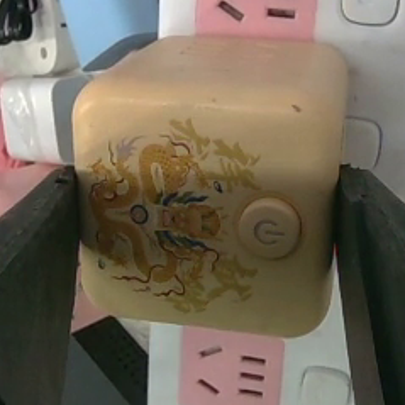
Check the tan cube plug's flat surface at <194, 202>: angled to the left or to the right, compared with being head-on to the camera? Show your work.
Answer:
Normal (right, down, forward): [-0.25, 0.38, -0.89]
Result: To the left.
